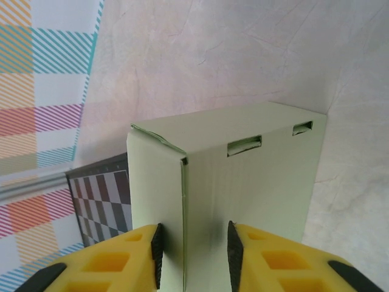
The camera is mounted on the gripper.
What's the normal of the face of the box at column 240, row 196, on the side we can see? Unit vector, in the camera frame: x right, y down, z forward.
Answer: x=0.65, y=0.26, z=-0.72
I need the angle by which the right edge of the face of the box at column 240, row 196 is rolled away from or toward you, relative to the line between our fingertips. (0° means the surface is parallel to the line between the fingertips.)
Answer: 40 deg away from me.
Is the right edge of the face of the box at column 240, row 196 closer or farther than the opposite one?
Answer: Farther.
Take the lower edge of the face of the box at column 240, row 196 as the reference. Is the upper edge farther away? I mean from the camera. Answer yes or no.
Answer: No.
